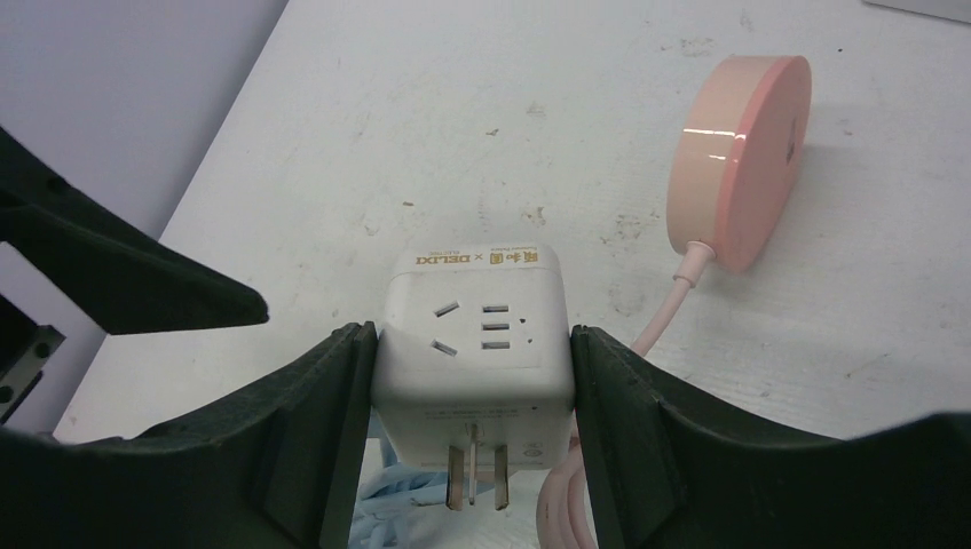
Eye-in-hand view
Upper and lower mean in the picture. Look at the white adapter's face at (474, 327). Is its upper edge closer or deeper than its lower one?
deeper
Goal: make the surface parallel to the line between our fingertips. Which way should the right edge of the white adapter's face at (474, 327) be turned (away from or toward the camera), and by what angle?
turn it away from the camera by 5°
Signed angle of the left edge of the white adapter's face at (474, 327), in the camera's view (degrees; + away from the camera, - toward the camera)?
7
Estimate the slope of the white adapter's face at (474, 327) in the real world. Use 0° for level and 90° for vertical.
29°
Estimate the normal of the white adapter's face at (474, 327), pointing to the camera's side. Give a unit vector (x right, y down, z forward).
(-0.08, -0.66, -0.75)
